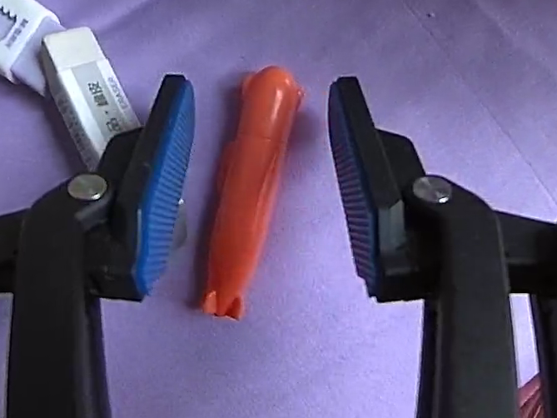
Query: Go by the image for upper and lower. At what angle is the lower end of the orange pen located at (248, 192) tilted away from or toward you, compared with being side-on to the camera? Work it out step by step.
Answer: Ends: lower (216, 316); upper (279, 66)
Axis, upper to lower (right, down, forward): (-0.23, 0.97, 0.05)
Result: 2 degrees away
